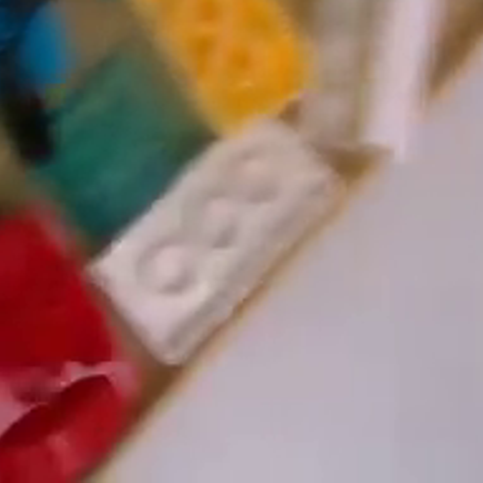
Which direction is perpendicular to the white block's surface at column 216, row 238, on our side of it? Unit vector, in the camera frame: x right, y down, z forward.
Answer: [0.31, 0.11, -0.94]
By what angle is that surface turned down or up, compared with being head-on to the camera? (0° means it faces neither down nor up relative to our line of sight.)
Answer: Down by 6 deg.
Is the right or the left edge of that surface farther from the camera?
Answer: The right edge.
